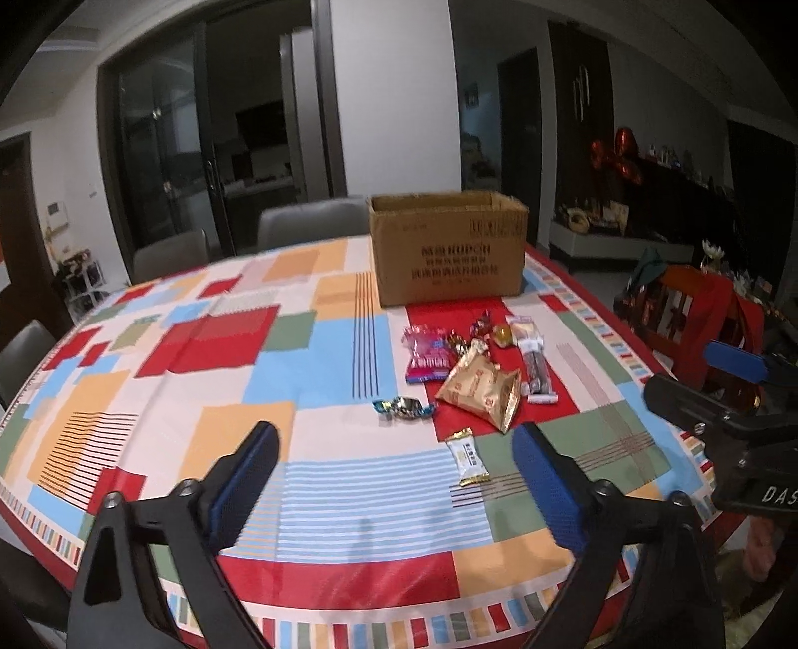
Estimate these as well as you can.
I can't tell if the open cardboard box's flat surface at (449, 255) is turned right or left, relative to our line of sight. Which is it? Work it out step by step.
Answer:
Normal (right, down, forward): (0.08, 0.57, -0.82)
Result: Right
